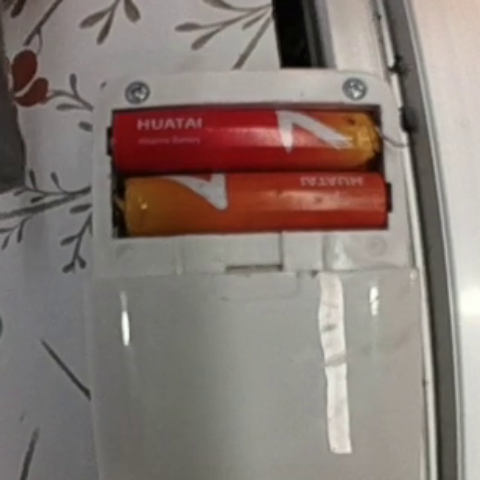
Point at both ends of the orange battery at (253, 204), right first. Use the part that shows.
(390, 199) and (116, 212)

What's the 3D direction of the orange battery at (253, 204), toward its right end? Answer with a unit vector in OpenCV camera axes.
[1.00, -0.05, 0.03]

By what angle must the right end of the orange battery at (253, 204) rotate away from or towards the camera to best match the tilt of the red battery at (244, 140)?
Turn it away from the camera by 1°.

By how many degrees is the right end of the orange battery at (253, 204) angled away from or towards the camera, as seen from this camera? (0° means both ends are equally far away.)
Away from the camera by 4°.

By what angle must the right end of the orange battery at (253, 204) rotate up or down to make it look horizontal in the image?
Turn it down by 3°.

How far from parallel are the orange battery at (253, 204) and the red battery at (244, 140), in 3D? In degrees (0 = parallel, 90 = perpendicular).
2°.

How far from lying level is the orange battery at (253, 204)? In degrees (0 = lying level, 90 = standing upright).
6°.

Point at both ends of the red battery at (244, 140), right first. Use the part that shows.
(379, 141) and (109, 146)

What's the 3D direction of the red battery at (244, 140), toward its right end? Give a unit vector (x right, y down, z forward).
[1.00, -0.03, 0.05]

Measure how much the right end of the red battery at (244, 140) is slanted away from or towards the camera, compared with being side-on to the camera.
Away from the camera by 4°.

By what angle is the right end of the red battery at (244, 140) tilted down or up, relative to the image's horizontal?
Up by 1°.

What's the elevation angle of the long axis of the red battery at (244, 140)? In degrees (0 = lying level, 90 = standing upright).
7°.

